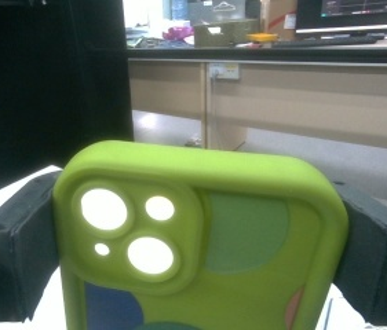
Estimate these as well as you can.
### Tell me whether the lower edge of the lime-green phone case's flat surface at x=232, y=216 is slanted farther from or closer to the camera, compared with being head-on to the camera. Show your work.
Normal (right, down, forward): [0.00, 0.29, -0.96]
Result: farther from the camera

